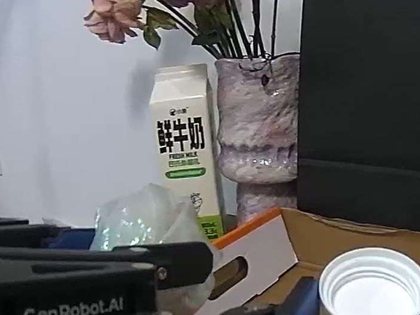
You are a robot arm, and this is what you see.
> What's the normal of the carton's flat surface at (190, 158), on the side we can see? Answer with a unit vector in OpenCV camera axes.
x=-0.12, y=0.22, z=-0.97
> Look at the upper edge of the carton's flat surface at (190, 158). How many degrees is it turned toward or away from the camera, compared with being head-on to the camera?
13° toward
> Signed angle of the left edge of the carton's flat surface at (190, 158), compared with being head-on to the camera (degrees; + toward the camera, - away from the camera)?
-10
